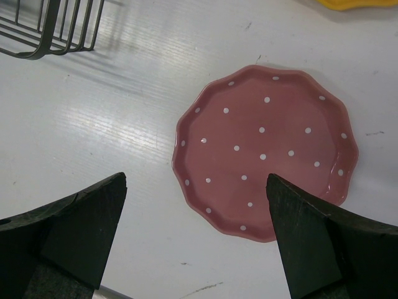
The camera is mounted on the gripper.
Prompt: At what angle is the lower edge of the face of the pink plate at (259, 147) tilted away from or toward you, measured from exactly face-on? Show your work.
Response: Normal (right, down, forward): x=-0.17, y=0.21, z=-0.96
Result: away by 12 degrees

